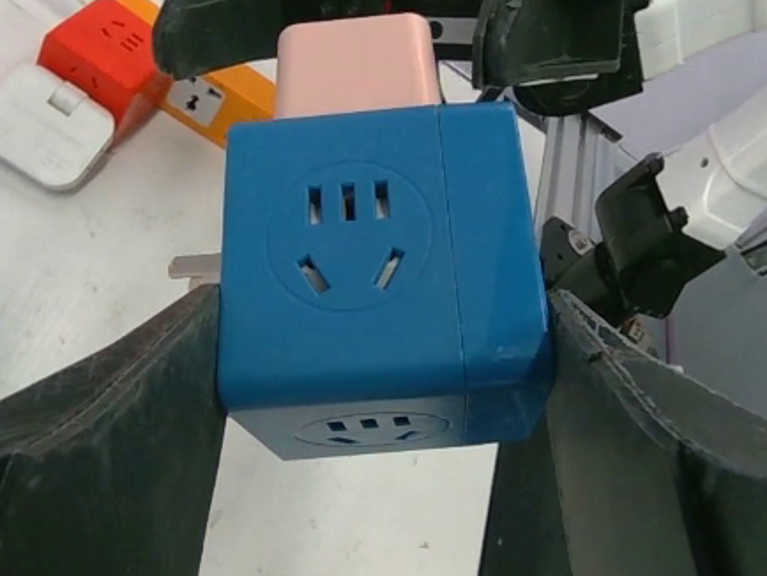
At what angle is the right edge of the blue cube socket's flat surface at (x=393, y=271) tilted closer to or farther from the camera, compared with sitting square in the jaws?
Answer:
3 degrees closer
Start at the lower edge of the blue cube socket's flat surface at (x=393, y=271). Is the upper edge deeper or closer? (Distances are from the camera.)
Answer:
Deeper
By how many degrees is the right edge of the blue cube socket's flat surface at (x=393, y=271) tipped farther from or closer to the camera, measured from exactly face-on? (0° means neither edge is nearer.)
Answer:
6 degrees closer
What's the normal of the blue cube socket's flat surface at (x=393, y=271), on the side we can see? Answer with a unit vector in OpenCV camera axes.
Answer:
(-0.10, -0.34, -0.94)
